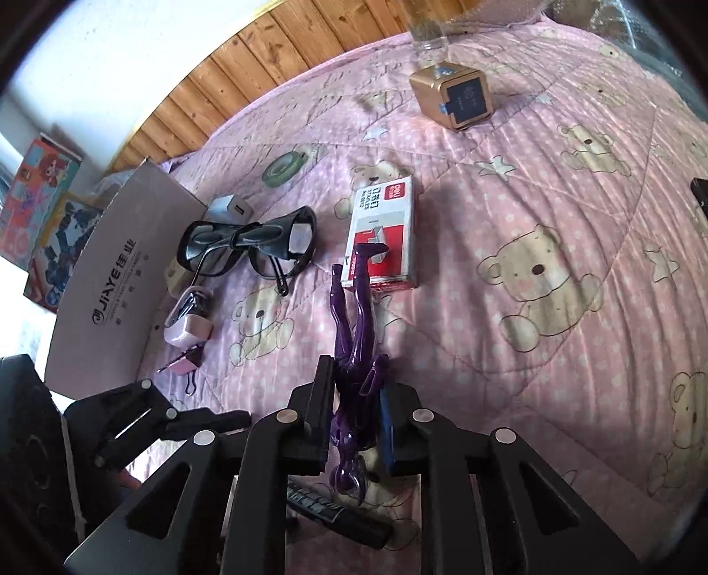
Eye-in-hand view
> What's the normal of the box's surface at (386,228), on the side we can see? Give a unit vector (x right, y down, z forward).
(-0.44, -0.38, -0.81)
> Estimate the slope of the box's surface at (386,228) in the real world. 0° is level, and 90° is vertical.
5 degrees.
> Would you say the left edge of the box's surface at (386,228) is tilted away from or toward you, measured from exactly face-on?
Away.
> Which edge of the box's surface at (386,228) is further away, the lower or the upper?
Upper.
